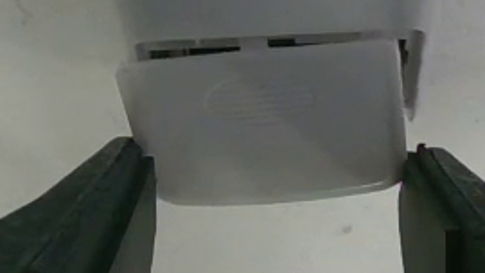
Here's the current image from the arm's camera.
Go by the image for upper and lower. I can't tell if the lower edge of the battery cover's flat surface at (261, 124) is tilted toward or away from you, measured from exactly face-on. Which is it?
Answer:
Away from me
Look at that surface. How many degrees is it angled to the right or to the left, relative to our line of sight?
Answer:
To the left by 3 degrees
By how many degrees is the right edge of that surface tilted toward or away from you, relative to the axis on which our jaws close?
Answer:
Toward me by 1 degree
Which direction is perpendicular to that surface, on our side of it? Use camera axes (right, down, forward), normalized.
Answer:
(-0.07, 0.43, -0.90)
